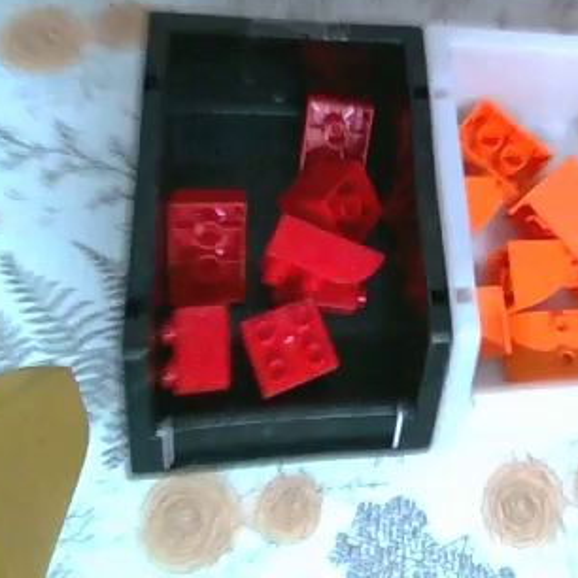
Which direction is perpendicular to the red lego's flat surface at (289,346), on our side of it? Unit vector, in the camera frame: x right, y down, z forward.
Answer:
(0.05, -0.11, -0.99)
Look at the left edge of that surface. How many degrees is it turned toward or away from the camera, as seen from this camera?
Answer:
3° toward
